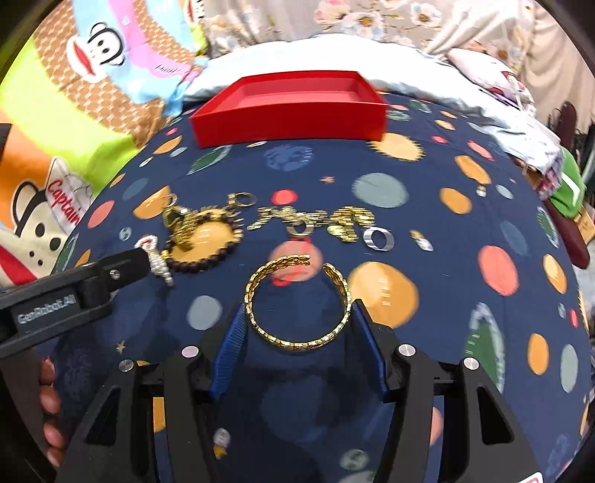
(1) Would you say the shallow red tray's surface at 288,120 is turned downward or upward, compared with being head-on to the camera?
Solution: down
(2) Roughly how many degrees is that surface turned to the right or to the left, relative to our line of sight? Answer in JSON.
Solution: {"direction": "left", "degrees": 6}
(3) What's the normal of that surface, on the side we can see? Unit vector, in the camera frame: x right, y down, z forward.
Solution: (-0.07, 0.81, -0.58)
